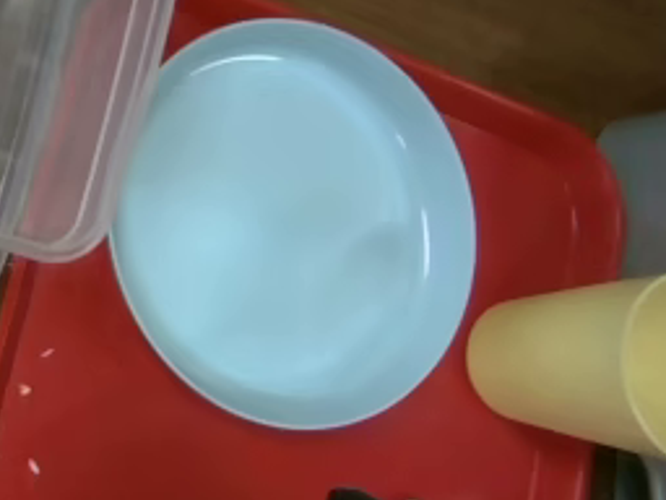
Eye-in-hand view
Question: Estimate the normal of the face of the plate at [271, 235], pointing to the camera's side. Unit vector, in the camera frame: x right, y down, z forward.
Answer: x=0.60, y=-0.11, z=-0.79

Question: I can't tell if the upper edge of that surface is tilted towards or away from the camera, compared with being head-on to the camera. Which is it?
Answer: away from the camera

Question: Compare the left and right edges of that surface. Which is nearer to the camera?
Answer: the left edge

